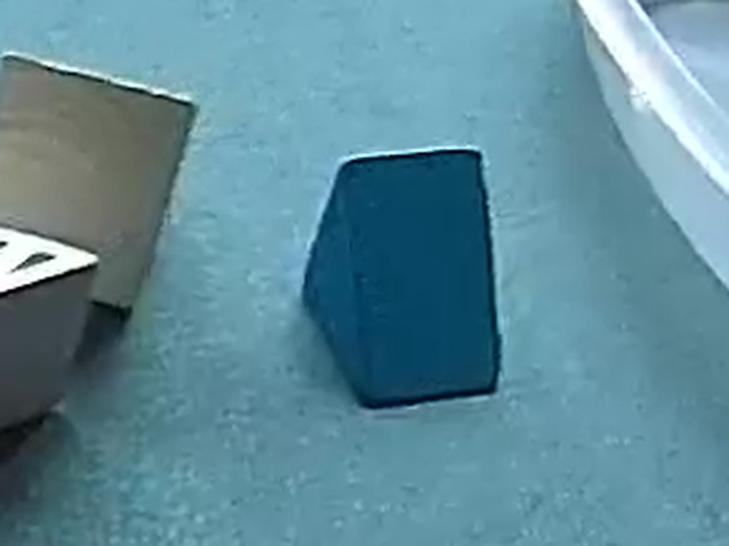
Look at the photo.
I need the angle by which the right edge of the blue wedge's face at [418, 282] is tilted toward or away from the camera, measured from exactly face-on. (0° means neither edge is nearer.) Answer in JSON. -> {"direction": "away", "degrees": 34}
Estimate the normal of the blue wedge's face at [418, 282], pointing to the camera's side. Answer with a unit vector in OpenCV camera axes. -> (0.54, -0.04, -0.84)
